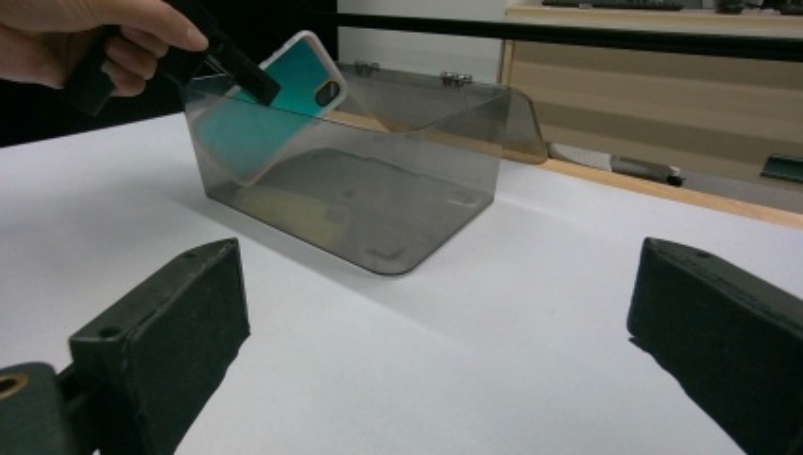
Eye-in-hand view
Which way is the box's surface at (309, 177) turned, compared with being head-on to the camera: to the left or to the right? Left
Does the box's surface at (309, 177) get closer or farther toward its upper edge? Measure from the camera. Closer
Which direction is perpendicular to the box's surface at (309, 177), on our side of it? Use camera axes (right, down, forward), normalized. (-0.57, 0.41, -0.71)
